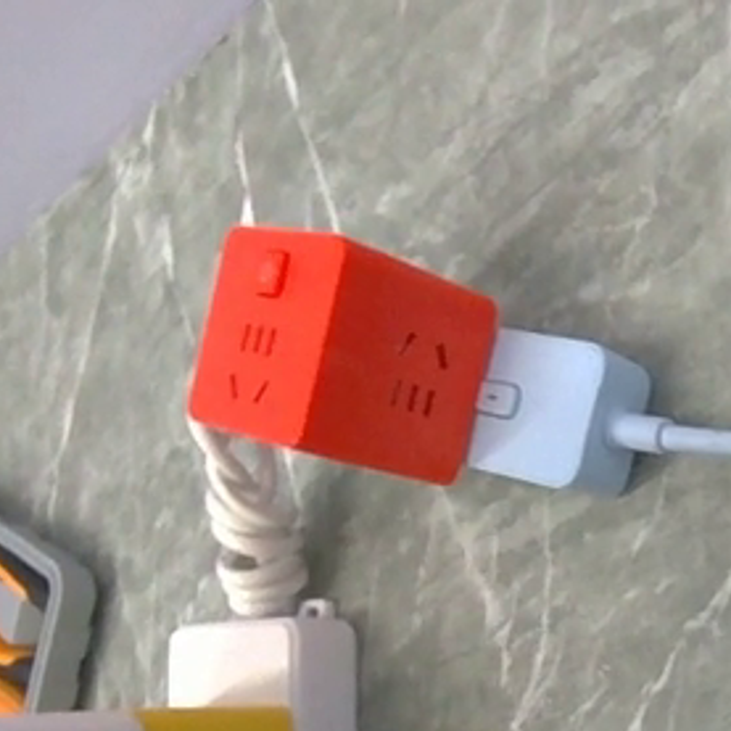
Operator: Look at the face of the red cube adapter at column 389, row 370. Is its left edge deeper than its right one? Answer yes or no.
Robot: no
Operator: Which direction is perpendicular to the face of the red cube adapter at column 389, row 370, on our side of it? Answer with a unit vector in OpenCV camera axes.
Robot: x=0.56, y=0.13, z=-0.82
